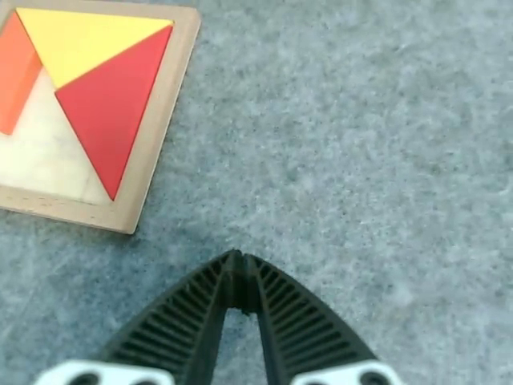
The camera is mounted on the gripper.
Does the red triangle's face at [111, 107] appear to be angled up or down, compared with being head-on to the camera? Up.
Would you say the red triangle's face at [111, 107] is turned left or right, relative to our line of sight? Left.
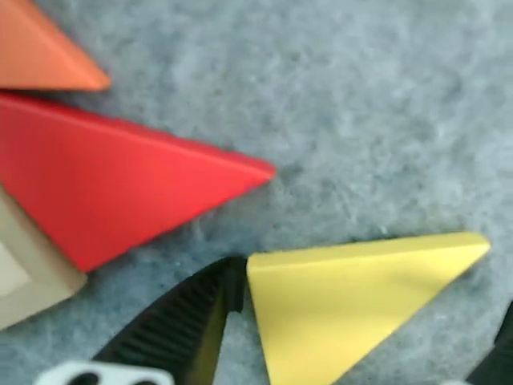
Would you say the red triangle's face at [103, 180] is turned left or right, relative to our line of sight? Left.
